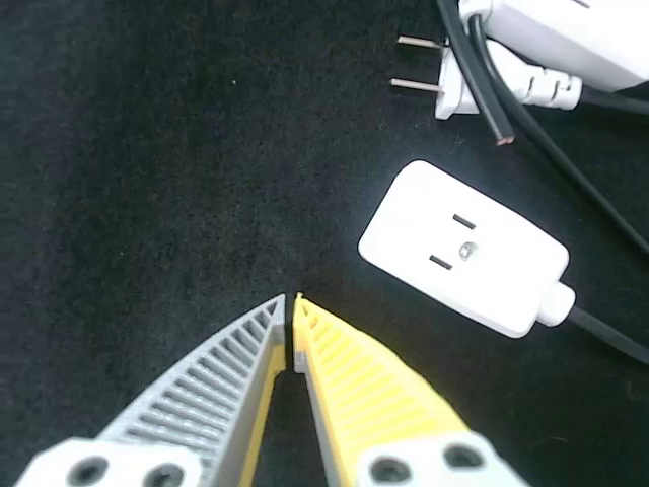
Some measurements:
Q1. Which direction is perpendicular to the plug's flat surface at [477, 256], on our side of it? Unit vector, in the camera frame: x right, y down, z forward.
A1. (-0.05, -0.02, -1.00)

